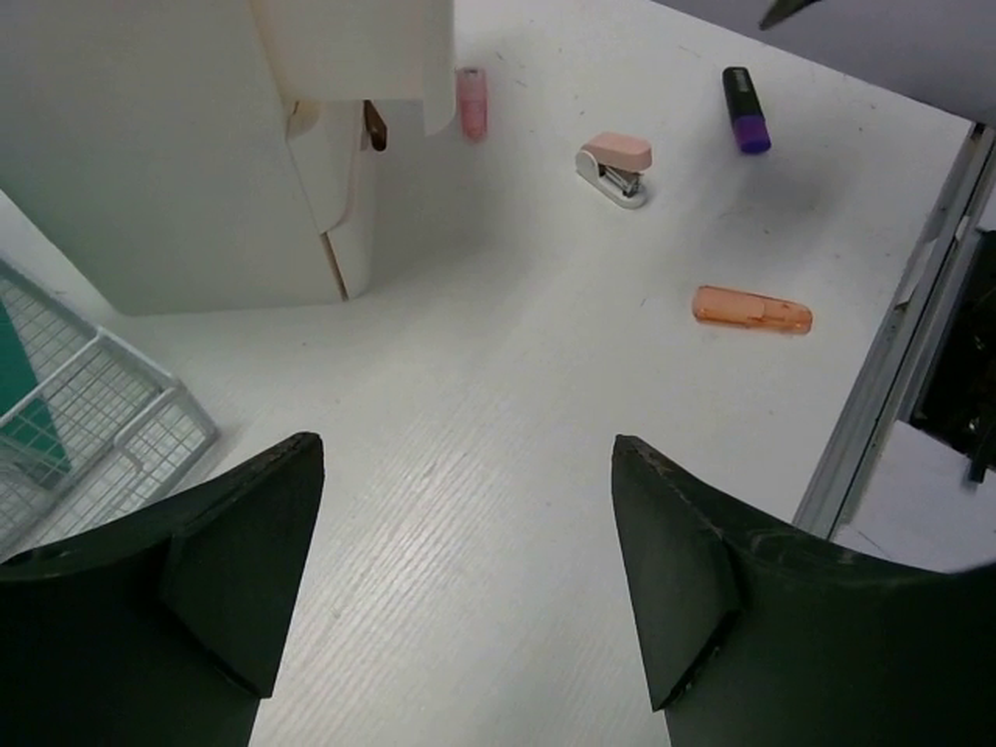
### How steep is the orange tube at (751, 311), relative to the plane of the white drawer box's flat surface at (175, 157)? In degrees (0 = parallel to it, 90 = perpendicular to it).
14°

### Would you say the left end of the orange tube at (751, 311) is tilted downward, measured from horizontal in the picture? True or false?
False

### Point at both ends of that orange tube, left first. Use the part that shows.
(692, 302) and (813, 321)

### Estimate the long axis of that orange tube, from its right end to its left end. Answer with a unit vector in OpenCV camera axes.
x=-0.99, y=-0.16, z=0.05

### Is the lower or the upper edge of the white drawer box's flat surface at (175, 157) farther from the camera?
Lower

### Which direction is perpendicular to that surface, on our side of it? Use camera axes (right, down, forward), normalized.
x=0.08, y=0.88, z=-0.48

